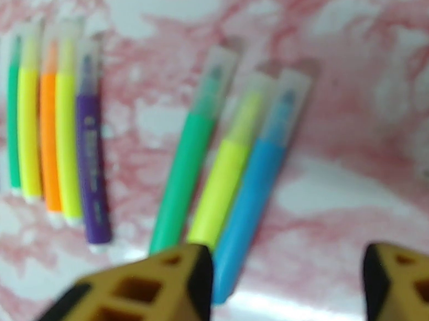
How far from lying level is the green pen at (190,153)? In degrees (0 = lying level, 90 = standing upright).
6 degrees

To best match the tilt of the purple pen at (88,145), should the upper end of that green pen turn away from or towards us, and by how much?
turn it away from us by 8 degrees

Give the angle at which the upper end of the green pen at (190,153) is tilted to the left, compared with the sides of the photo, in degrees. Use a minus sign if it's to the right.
-18

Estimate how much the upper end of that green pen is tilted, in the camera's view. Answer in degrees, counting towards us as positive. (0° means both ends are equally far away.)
5

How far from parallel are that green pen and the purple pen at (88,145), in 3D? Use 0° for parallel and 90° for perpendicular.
24 degrees

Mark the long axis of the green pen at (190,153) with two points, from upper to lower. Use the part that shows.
(226,48) and (159,257)

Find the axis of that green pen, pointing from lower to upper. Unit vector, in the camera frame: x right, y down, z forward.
x=0.31, y=-0.95, z=-0.07

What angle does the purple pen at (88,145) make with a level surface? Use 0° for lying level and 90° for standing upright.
2 degrees

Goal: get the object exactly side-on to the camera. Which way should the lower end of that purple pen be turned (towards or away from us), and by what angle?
turn it away from us by 6 degrees

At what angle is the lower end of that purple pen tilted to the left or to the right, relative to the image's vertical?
to the right by 3 degrees

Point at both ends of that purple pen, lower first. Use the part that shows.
(101,251) and (89,38)

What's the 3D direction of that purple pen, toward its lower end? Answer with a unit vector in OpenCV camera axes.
x=0.09, y=0.99, z=-0.04

